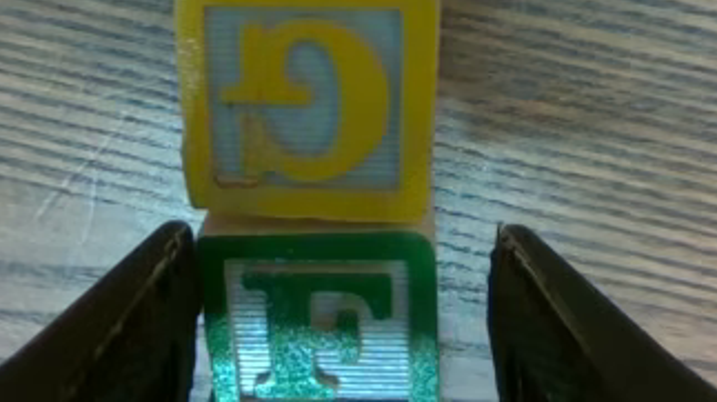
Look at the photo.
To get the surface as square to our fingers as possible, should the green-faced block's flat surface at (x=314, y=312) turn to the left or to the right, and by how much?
Turn it right by 4°.
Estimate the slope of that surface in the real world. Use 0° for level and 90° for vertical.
2°.
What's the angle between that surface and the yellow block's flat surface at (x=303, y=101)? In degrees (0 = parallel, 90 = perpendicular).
2°.
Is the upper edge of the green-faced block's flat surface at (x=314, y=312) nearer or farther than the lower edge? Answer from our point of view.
Nearer.
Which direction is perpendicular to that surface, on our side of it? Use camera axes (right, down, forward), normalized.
x=-0.05, y=0.47, z=-0.88
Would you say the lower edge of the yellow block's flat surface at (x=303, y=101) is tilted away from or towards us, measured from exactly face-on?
Away.
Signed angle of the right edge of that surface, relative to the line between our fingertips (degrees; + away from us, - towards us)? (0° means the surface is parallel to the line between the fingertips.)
-4
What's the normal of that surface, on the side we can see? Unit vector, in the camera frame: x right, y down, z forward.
x=-0.06, y=0.50, z=-0.87
